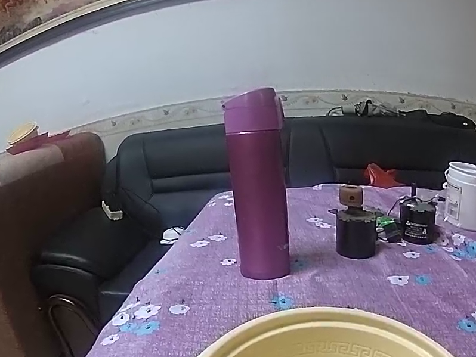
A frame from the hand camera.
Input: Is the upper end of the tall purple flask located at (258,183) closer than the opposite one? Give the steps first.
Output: Ends: upper (247,89); lower (266,280)
Axis, lower to upper (right, down, forward): [-0.10, -0.99, -0.12]
Result: Yes.
